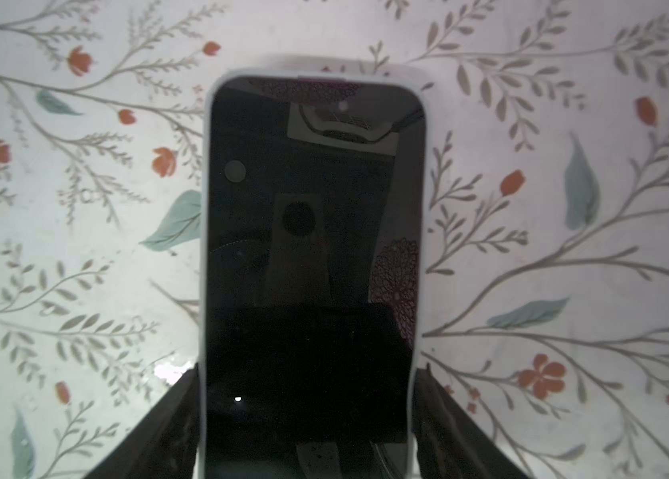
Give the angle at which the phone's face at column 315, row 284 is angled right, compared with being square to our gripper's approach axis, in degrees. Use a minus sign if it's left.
0
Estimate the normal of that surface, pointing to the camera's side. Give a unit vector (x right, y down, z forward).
x=0.10, y=0.01, z=-0.99
